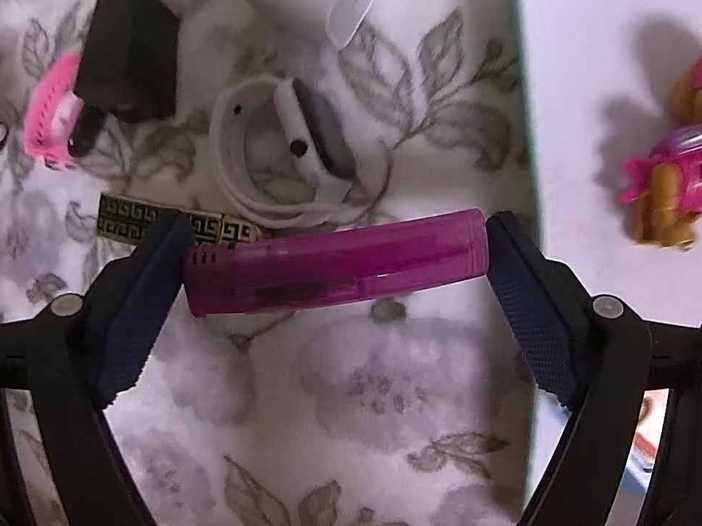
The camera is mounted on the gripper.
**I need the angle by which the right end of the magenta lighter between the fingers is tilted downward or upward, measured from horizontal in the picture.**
Up by 10 deg.

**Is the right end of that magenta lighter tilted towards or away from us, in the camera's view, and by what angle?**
Away by 1 deg.

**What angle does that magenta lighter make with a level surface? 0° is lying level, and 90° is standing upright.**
16 deg.

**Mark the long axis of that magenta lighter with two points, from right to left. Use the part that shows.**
(487, 236) and (184, 287)

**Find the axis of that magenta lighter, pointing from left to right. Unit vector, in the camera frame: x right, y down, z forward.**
x=0.98, y=-0.18, z=0.05

